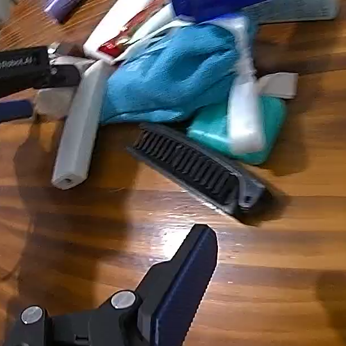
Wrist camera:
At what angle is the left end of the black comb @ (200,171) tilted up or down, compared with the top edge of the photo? Up by 32°
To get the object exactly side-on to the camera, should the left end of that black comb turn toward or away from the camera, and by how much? Turn it toward the camera by 37°
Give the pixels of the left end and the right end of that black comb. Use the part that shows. (137,130) and (265,210)
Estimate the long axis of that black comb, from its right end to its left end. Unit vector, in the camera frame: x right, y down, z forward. (-0.65, -0.43, 0.63)
